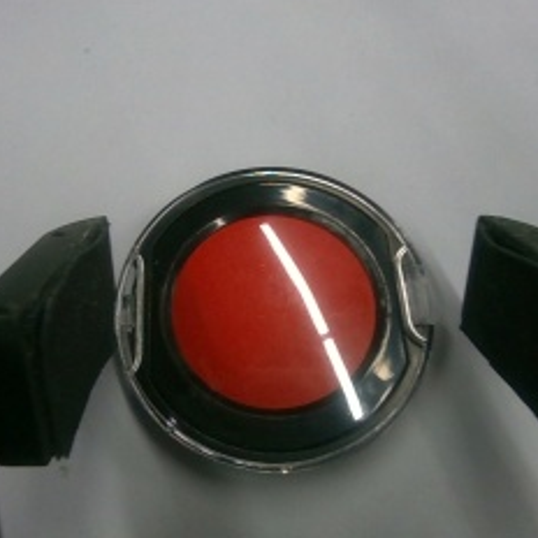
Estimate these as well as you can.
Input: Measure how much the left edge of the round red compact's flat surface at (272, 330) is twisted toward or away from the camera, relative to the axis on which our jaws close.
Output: 0 degrees
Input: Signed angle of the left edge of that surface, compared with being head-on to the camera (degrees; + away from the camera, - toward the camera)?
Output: -3
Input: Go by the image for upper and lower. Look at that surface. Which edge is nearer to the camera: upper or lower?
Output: lower
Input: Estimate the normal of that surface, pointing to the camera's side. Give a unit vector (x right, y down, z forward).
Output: (0.04, -0.33, -0.94)
